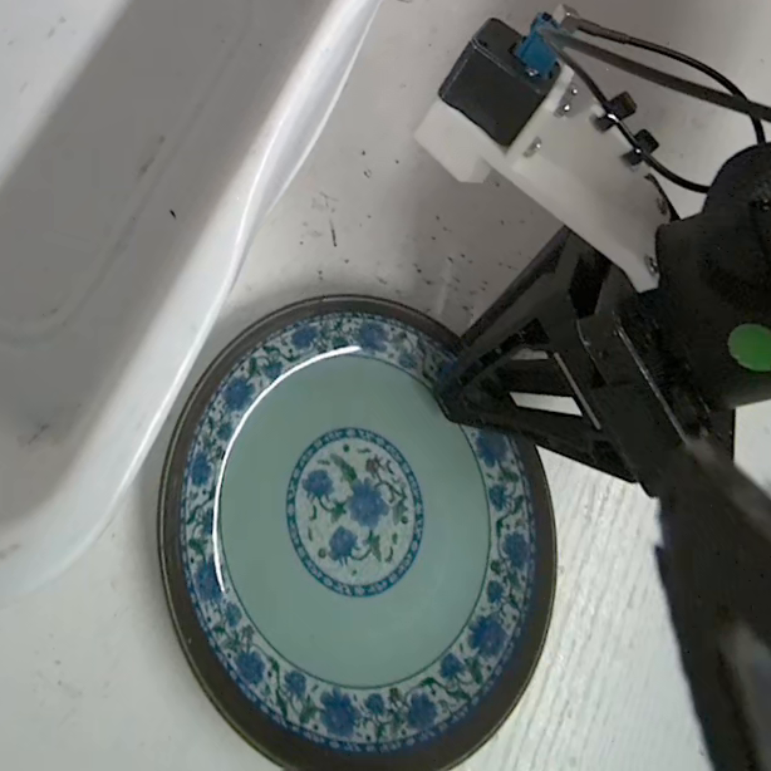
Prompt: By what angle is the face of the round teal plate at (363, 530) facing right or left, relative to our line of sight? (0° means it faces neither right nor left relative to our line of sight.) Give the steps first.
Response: Normal (right, down, forward): [0.20, -0.09, -0.97]
Result: 10° right

